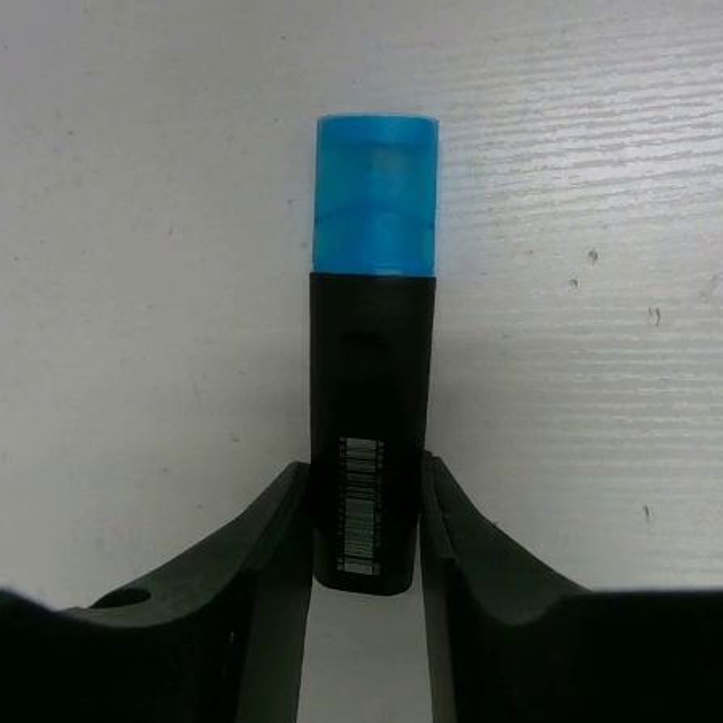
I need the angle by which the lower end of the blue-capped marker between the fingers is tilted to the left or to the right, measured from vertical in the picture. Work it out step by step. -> Ends: lower (x=361, y=592); upper (x=380, y=115)
Result: 2 degrees left.
